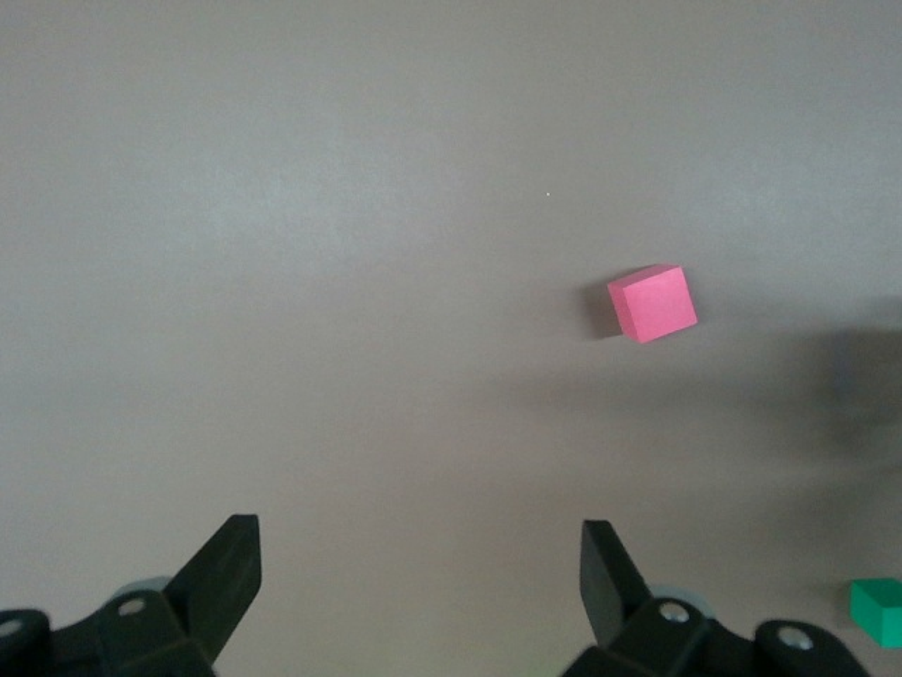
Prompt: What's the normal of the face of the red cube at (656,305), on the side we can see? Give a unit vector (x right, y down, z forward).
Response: x=-0.03, y=0.16, z=-0.99

